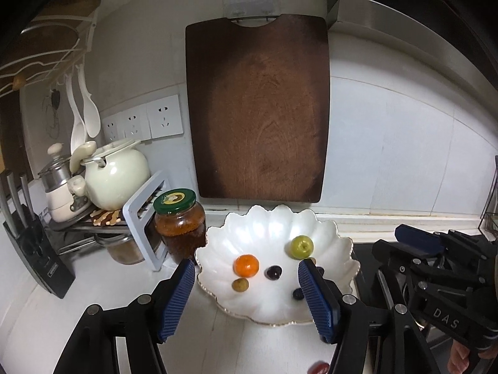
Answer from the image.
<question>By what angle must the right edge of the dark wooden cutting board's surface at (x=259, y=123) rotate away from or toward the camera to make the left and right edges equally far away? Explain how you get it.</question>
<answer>Normal (right, down, forward): [-0.14, 0.42, -0.90]
Result: turn it away from the camera by 5°</answer>
